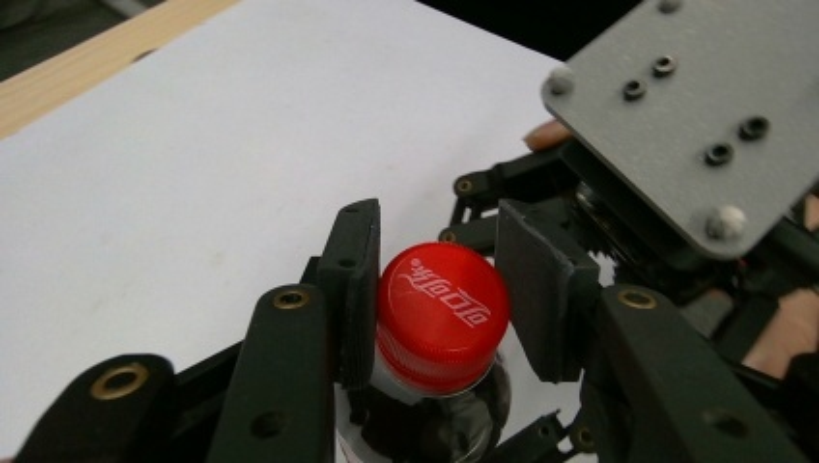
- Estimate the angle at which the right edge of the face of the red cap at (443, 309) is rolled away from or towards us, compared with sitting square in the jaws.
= 4 degrees away
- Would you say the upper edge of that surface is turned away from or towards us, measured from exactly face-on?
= away
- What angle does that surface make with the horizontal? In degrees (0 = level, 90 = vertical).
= 3 degrees
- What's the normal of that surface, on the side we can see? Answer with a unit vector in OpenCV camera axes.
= (0.07, -0.56, -0.82)
